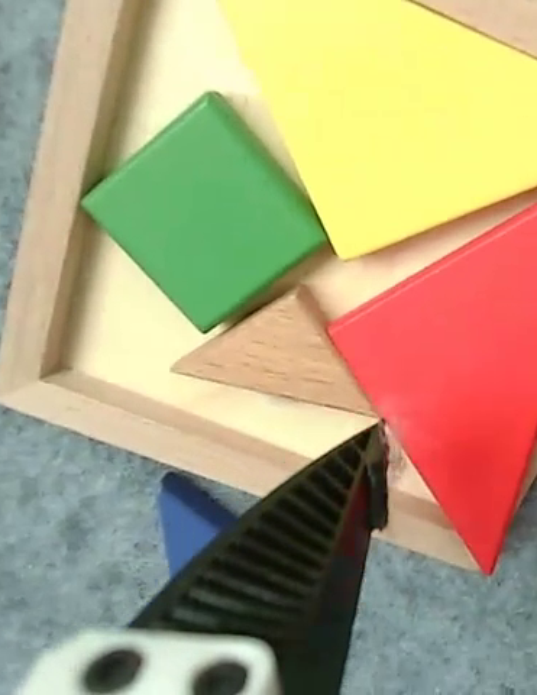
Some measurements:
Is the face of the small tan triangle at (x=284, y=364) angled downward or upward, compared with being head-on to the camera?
Down
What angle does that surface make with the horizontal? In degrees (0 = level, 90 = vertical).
2 deg
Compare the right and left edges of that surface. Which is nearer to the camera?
Right
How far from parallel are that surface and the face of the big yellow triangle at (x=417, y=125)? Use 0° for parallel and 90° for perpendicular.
3 deg
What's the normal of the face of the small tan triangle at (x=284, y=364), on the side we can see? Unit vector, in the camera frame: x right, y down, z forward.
[-0.25, 0.40, -0.88]
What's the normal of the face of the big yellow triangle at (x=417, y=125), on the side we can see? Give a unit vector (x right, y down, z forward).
[-0.23, 0.35, -0.91]
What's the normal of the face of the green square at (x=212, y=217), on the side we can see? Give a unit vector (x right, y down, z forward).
[-0.24, 0.37, -0.90]
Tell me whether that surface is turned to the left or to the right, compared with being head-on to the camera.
Left
